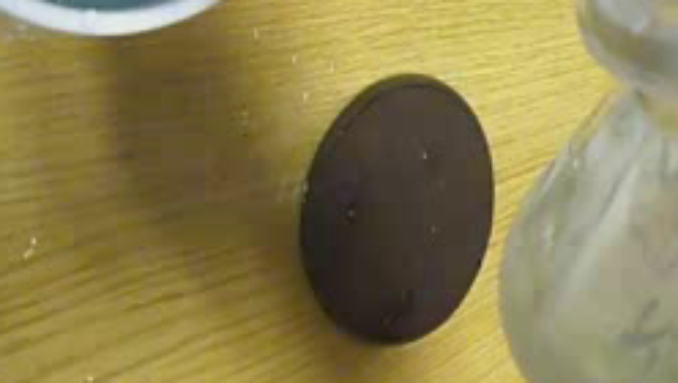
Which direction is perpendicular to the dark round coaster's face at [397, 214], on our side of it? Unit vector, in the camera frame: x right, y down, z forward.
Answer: (0.72, 0.14, -0.68)
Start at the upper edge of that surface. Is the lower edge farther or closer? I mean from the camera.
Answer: Farther.
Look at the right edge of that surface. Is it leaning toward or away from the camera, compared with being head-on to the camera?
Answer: Away.
